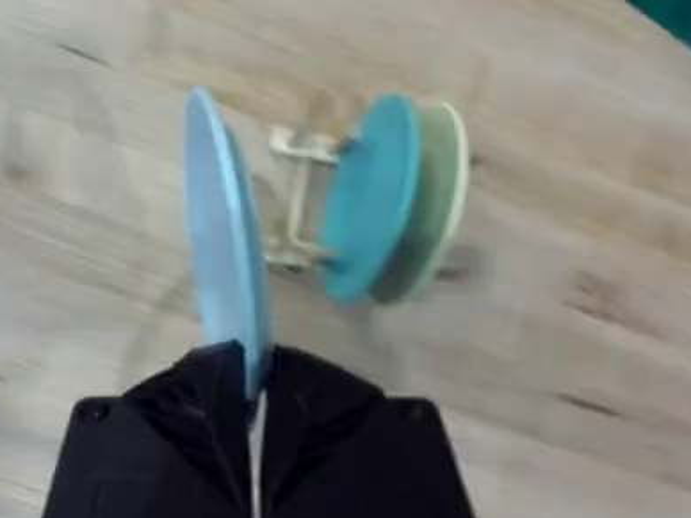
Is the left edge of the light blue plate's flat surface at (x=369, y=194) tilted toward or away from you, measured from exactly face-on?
Away

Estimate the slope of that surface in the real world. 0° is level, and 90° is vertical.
81 deg

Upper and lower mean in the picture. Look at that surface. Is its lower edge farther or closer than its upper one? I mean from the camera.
Closer

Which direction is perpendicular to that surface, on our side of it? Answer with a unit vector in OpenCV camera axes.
x=-0.91, y=-0.22, z=-0.35

